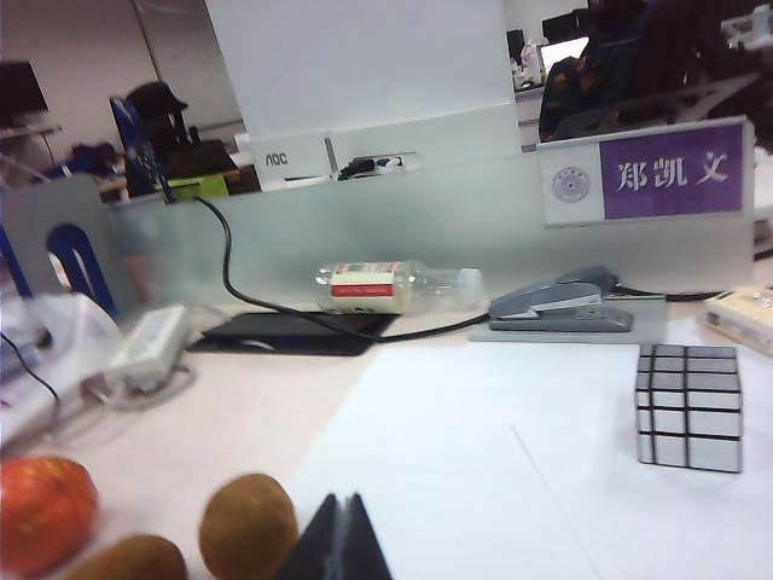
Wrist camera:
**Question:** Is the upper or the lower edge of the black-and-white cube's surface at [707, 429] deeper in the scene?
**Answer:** lower

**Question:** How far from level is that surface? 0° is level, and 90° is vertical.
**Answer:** 88 degrees

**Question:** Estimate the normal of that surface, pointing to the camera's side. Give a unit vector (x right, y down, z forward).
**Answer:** x=-0.44, y=0.39, z=-0.81

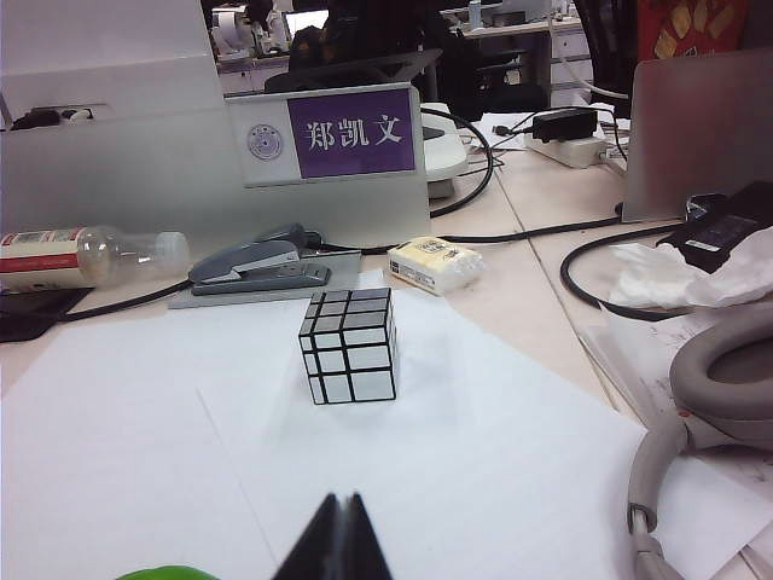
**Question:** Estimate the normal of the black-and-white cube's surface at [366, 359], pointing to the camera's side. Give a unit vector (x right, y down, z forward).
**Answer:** x=-0.06, y=0.45, z=-0.89

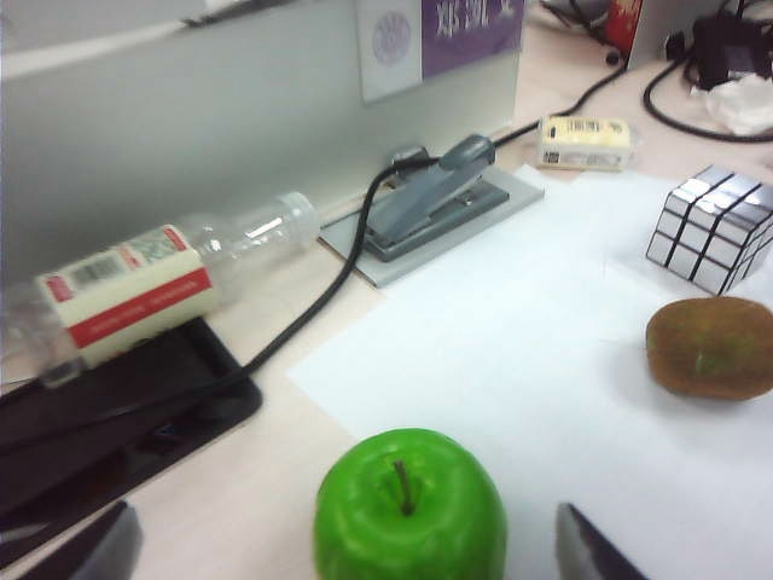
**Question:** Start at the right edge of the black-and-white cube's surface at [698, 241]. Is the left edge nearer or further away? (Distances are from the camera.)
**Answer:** further away

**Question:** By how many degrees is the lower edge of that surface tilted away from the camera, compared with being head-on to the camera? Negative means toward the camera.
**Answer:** 25

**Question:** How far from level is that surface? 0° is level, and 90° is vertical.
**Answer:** 89 degrees

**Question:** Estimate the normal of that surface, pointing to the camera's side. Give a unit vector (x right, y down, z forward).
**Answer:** x=-0.79, y=0.43, z=-0.44

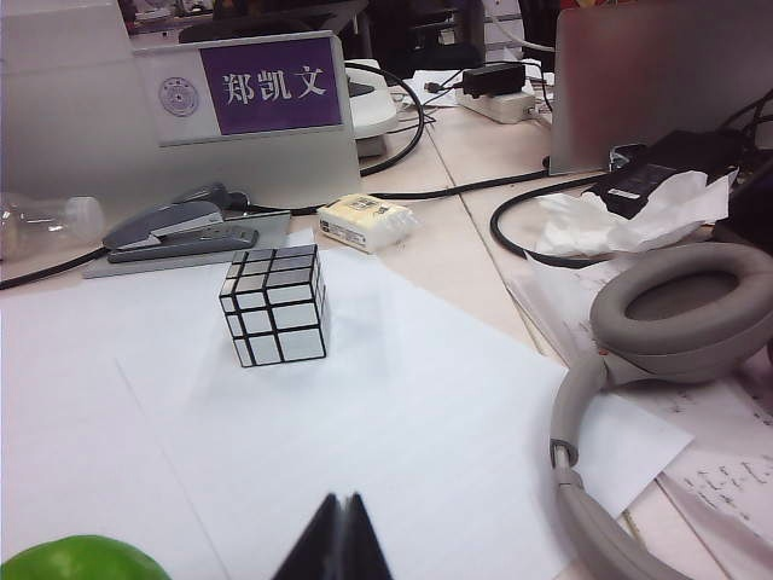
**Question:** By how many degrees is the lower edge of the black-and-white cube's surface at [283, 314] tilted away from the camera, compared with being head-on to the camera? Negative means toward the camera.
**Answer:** 33

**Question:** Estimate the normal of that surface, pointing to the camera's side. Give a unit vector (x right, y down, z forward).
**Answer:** x=0.05, y=0.50, z=-0.86

